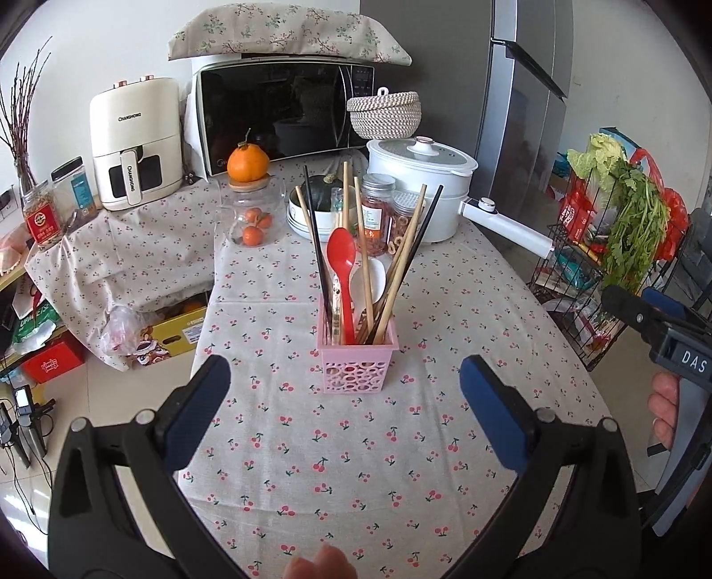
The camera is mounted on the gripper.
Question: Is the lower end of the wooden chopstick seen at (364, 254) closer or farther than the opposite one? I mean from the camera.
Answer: farther

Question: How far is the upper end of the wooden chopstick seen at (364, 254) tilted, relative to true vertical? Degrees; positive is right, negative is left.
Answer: -12

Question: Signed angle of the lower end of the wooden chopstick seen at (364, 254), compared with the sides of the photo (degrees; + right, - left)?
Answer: 6

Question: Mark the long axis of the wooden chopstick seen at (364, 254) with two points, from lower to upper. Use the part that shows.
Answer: (371, 331) and (355, 176)

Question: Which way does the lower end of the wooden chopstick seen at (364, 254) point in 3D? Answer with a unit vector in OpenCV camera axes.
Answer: x=0.10, y=0.95, z=0.30

